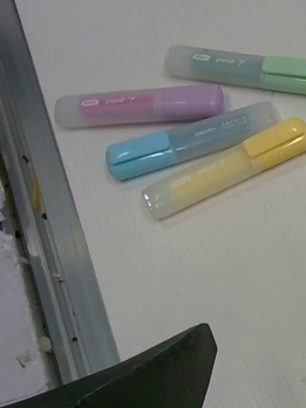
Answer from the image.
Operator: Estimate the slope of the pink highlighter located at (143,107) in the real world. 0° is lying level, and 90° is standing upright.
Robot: 3°.
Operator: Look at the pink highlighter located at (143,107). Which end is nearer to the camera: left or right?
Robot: The right end.
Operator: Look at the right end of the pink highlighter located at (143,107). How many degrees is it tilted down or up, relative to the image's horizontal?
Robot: 5° up.
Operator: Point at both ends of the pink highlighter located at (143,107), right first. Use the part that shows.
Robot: (224,100) and (54,115)
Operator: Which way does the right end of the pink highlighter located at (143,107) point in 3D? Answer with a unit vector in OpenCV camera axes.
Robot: (0.89, -0.10, -0.44)
